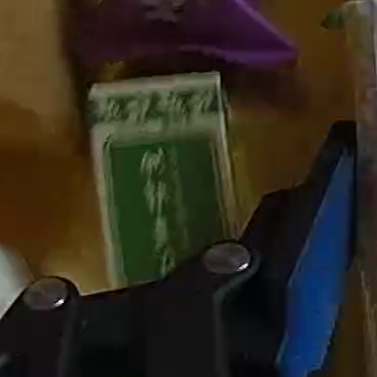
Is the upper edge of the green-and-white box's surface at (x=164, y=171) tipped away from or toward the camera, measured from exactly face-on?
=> away
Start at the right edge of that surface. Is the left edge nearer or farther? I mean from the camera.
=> farther
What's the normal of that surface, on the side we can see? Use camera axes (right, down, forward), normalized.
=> [-0.17, -0.12, -0.98]
